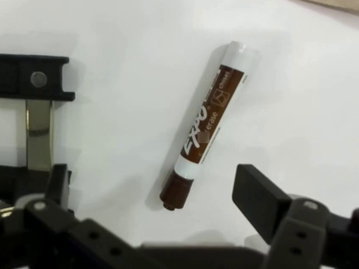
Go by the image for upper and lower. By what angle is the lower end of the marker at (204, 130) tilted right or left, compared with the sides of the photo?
left by 25 deg
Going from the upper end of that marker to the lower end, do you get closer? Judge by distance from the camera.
no
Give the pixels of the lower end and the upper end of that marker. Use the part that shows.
(167, 209) and (244, 44)
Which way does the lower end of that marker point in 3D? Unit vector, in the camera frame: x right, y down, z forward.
(-0.38, 0.91, 0.18)
